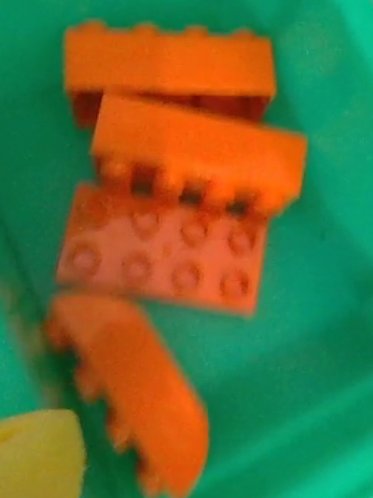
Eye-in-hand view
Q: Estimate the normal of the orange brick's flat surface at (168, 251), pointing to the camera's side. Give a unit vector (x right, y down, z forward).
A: x=0.07, y=-0.17, z=-0.98
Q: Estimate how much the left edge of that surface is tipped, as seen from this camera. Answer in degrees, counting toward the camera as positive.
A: 2
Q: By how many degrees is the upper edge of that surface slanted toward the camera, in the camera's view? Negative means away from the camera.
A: -9
